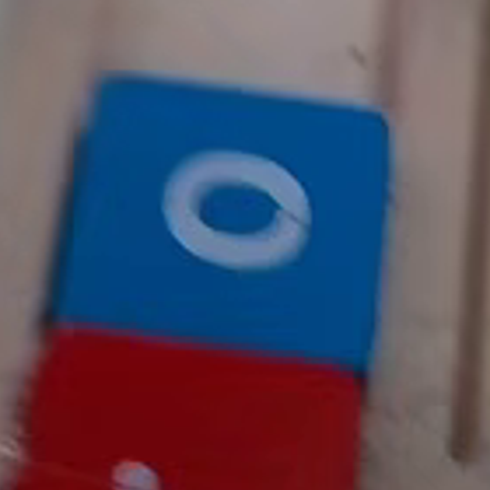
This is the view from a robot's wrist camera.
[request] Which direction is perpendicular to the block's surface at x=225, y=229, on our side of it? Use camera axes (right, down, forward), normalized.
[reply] x=0.13, y=-0.59, z=-0.80
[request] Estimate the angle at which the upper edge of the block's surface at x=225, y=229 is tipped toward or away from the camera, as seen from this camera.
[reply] 37 degrees away
